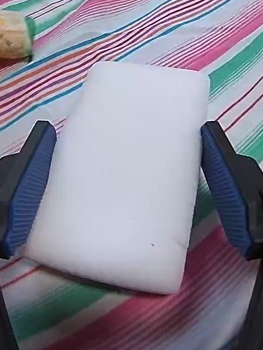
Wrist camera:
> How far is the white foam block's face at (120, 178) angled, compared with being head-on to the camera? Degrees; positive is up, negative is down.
22
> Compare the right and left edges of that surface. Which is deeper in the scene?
Left
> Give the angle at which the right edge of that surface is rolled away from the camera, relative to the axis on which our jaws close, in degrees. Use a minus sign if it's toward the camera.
-7
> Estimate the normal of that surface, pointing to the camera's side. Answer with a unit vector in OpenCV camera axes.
(-0.11, -0.38, -0.92)
